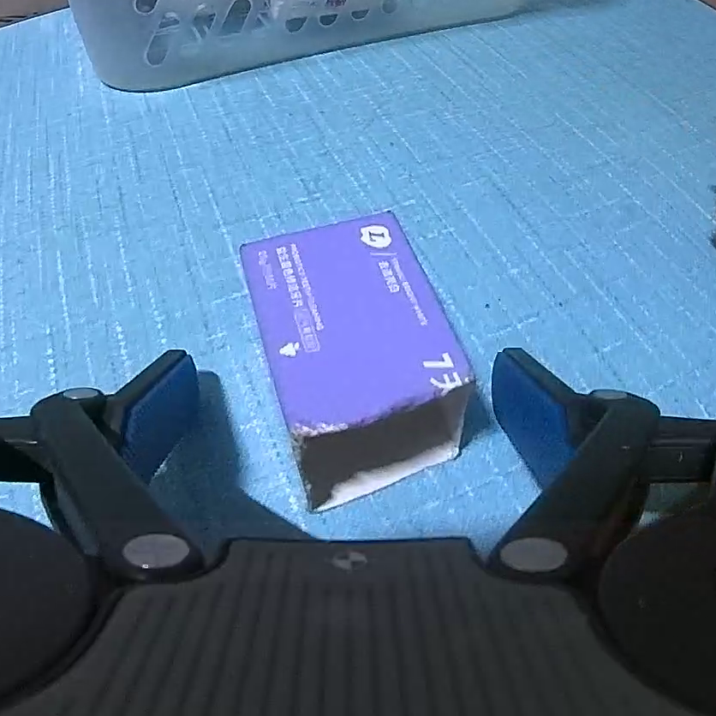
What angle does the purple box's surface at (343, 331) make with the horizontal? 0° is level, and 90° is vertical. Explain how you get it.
Normal (right, down, forward): [-0.02, -0.57, -0.82]
Up: [-0.01, -0.57, -0.82]
Result: 1 degree
